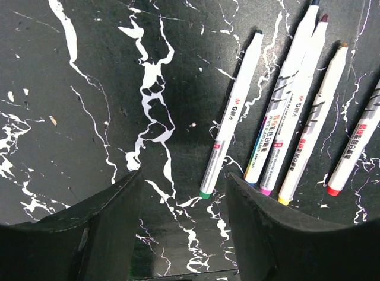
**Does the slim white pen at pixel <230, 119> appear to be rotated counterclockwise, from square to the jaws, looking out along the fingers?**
No.

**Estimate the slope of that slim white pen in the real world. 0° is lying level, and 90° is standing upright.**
3°.

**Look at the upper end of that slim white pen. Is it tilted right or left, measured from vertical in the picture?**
Right.

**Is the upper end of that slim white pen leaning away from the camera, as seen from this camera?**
No.

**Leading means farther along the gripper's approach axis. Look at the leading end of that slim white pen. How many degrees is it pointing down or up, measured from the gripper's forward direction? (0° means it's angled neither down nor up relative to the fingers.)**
Up by 72°.

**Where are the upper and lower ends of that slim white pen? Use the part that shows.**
<260, 31> and <203, 198>

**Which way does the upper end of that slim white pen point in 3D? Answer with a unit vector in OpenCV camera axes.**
x=0.21, y=-0.84, z=-0.50

